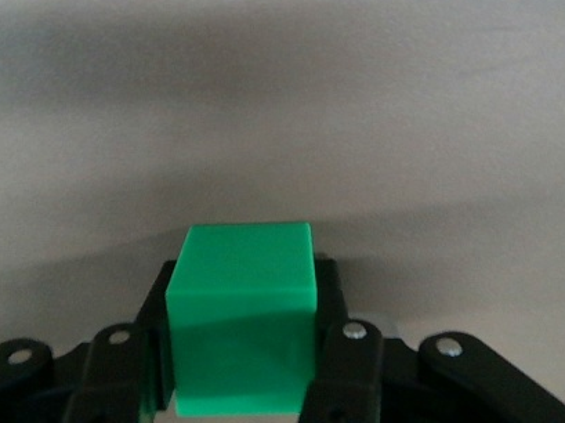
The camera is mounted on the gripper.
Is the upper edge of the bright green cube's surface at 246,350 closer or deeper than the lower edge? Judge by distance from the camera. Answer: Closer
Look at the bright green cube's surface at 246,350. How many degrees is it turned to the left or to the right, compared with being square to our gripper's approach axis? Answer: To the left by 1 degree
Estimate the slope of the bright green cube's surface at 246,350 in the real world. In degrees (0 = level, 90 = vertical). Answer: 3 degrees
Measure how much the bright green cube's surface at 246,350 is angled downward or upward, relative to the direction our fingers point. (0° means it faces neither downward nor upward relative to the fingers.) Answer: Downward by 4 degrees
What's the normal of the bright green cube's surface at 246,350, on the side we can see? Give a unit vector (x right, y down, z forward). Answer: [0.00, 0.39, -0.92]
